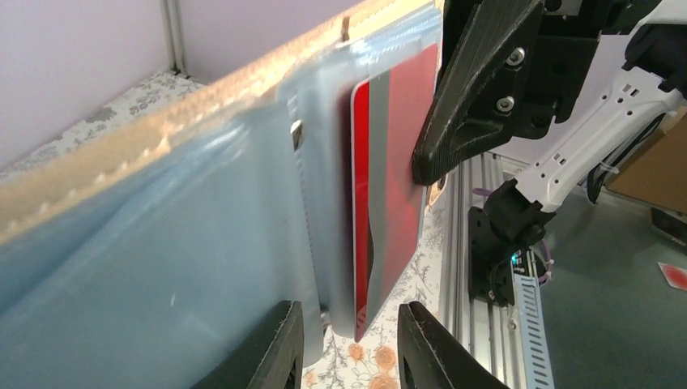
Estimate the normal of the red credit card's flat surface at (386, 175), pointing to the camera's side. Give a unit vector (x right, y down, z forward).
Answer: [0.84, 0.24, -0.48]
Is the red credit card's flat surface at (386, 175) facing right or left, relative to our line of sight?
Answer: right
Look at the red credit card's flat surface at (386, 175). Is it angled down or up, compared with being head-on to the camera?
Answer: down
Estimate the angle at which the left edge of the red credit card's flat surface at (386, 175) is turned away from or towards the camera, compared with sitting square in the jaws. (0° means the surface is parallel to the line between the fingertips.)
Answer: 59° towards the camera
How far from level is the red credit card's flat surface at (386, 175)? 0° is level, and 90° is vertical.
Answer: 71°
